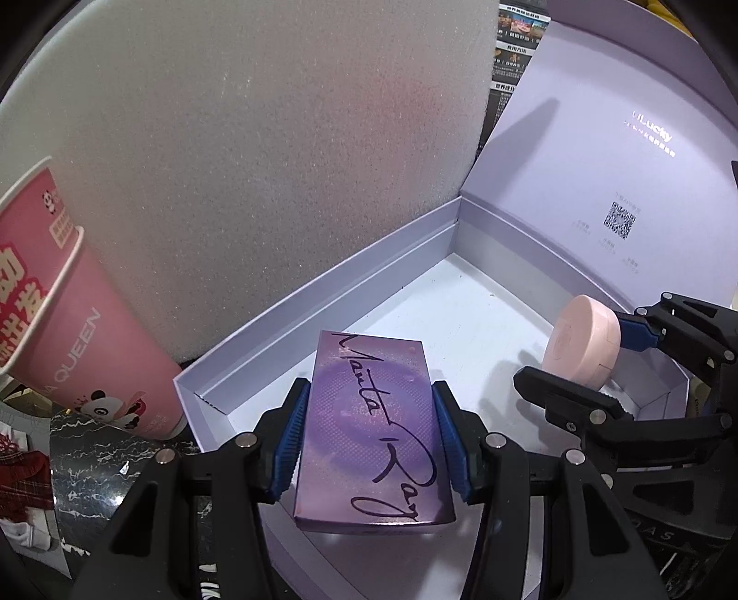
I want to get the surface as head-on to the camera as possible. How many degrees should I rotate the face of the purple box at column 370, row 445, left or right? turn it left by 11°
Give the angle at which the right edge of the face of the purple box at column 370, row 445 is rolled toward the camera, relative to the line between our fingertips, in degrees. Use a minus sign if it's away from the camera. -9
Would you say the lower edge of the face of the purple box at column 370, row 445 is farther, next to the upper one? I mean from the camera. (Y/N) N
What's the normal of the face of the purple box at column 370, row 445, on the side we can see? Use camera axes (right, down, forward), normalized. (0.17, -0.83, -0.53)
